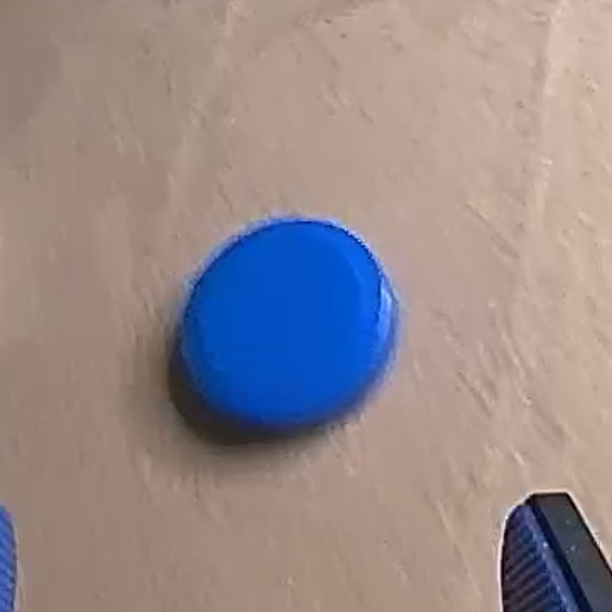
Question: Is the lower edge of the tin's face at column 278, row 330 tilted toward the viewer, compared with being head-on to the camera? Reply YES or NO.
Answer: YES

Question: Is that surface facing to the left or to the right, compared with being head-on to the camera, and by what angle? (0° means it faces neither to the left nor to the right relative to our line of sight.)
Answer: to the left by 19°

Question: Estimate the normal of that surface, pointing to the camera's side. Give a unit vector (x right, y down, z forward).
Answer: x=-0.29, y=-0.36, z=-0.89

